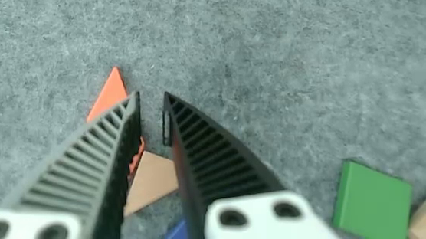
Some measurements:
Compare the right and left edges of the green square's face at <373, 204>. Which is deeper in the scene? right
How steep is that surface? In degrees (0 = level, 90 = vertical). 3 degrees
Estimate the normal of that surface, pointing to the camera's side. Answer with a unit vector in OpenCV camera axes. (0.13, -0.21, -0.97)
